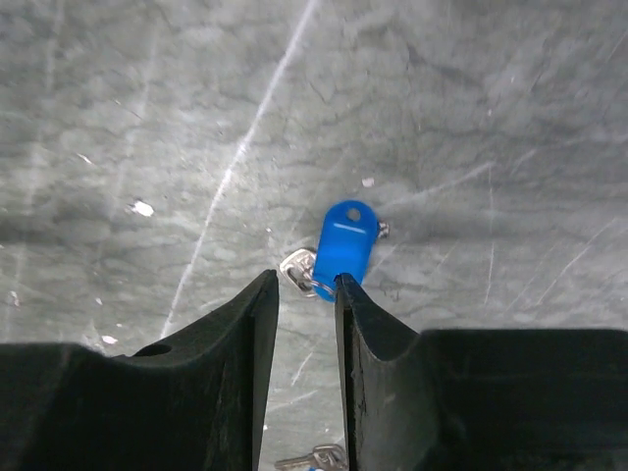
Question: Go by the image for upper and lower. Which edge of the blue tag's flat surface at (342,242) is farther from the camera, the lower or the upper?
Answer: the lower edge

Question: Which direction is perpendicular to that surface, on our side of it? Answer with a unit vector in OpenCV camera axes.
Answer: x=-0.18, y=0.33, z=-0.93

